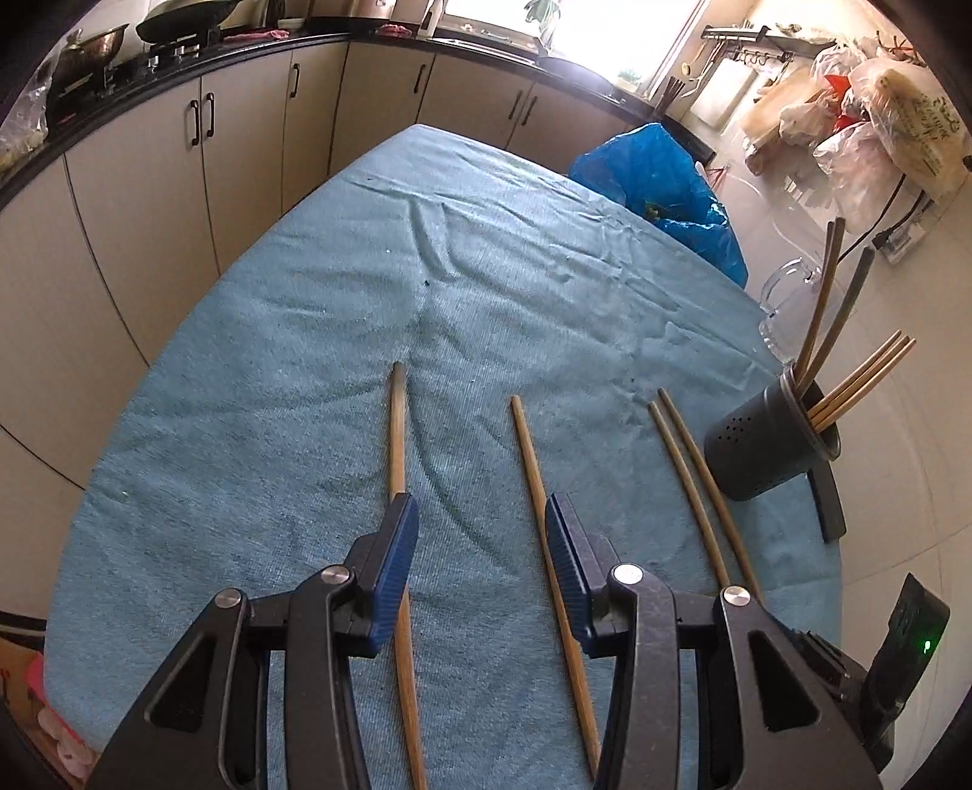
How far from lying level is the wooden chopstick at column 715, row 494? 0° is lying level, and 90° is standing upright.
1°
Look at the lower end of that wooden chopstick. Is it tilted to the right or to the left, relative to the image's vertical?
Right
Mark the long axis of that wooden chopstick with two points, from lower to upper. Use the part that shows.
column 760, row 605 and column 659, row 388
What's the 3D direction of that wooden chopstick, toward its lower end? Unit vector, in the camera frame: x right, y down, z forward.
[0.38, 0.83, -0.40]
